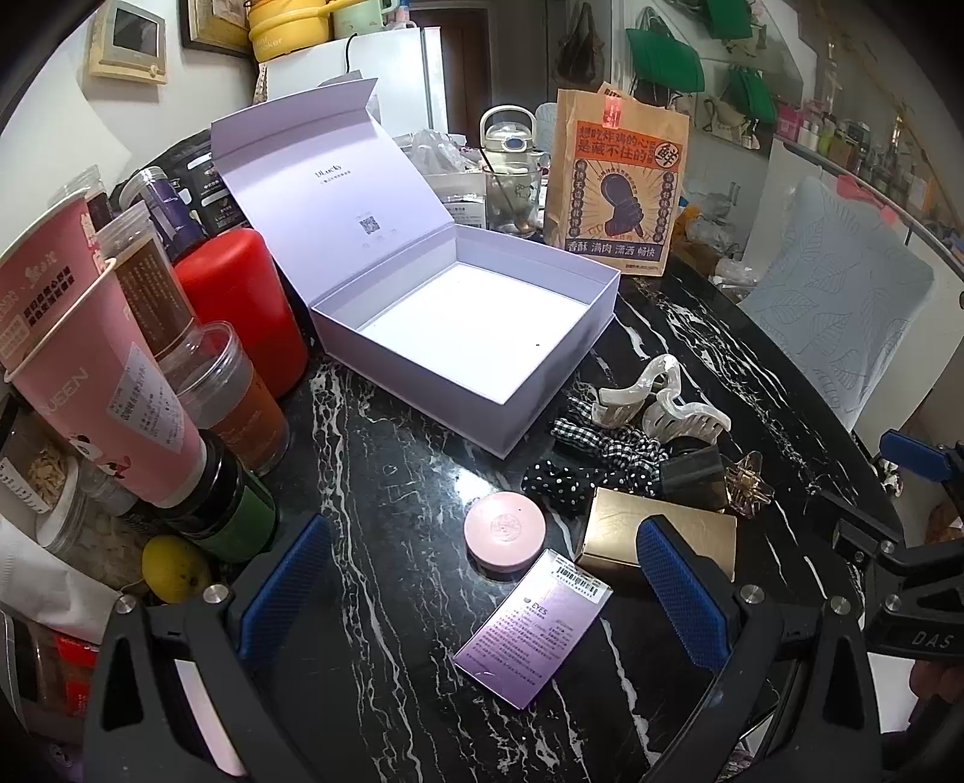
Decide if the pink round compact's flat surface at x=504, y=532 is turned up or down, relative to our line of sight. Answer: up
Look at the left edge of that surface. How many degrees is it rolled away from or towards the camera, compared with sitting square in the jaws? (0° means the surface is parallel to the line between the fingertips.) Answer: 3 degrees away from the camera
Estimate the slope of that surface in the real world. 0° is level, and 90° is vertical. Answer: 1 degree
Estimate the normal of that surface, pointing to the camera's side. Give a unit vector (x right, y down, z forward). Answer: [-0.04, -0.66, -0.75]
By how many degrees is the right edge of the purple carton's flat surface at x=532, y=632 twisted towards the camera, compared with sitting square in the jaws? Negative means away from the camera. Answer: 2
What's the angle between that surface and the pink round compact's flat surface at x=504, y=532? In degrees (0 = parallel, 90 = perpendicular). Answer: 1 degree
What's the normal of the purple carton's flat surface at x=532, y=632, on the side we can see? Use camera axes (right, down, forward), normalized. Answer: [-0.02, -0.67, -0.74]
